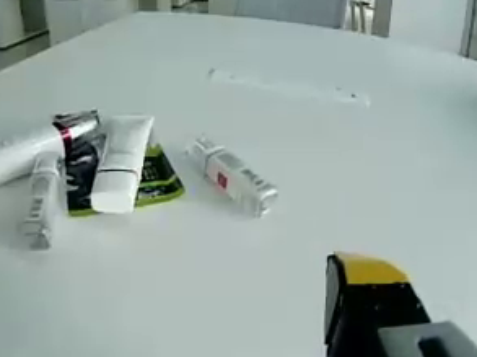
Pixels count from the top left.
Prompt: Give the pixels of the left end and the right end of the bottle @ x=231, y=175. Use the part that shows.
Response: x=193, y=144 and x=269, y=207

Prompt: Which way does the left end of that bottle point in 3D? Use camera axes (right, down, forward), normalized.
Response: (-0.63, -0.52, 0.58)

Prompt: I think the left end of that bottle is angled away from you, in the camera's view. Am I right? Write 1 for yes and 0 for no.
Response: 1

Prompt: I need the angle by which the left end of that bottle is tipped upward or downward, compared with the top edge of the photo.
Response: Up by 40 deg

